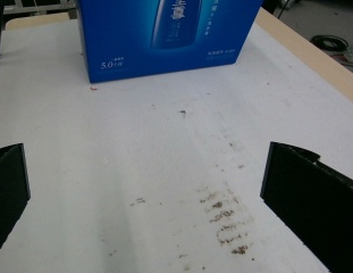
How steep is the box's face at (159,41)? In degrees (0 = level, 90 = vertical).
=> 90°.
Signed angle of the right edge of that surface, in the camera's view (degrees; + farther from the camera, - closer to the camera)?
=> 22
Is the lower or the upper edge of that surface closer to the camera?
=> Upper.
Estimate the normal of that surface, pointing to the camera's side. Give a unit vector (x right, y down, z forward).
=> (0.34, 0.76, -0.55)
